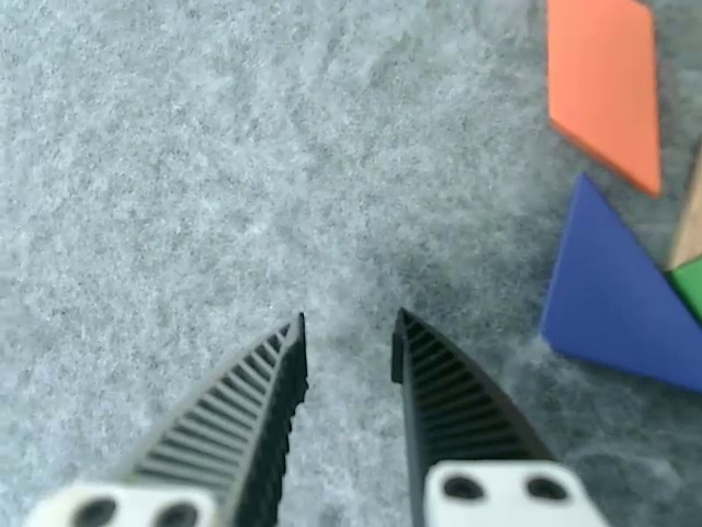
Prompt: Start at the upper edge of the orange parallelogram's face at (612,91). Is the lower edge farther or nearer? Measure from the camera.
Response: nearer

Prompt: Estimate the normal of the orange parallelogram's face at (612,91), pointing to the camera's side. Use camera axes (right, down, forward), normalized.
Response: (-0.34, -0.15, -0.93)

